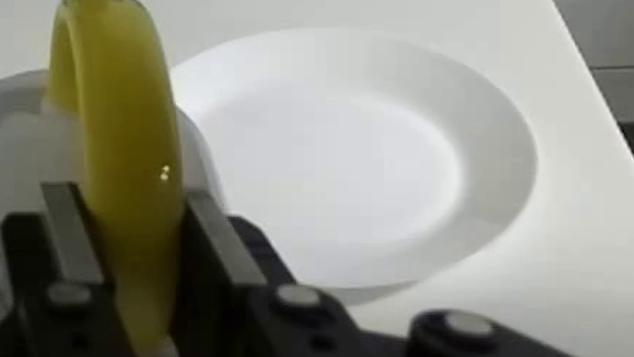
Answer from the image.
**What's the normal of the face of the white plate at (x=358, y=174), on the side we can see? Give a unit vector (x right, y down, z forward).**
x=0.04, y=-0.73, z=-0.68

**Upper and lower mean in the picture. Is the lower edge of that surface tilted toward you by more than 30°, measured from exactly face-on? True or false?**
true

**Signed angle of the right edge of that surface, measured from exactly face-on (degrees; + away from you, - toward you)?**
6

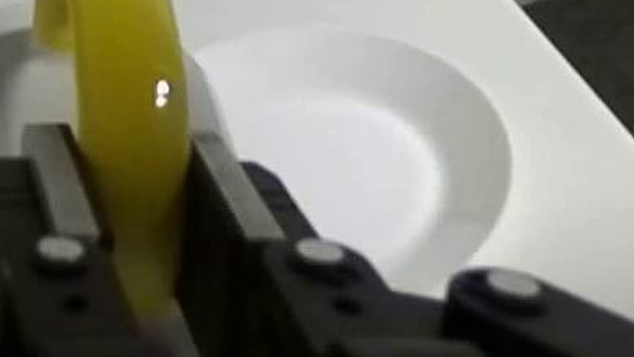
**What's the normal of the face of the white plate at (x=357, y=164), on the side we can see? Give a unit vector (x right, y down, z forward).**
x=-0.12, y=-0.68, z=-0.73

